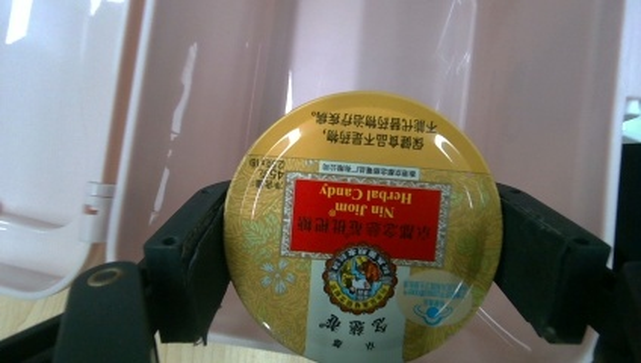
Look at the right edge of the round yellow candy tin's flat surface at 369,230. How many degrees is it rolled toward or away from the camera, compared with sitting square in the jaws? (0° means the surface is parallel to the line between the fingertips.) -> 2 deg toward the camera
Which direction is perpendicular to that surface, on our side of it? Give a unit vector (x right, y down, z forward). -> [-0.03, 0.01, -1.00]
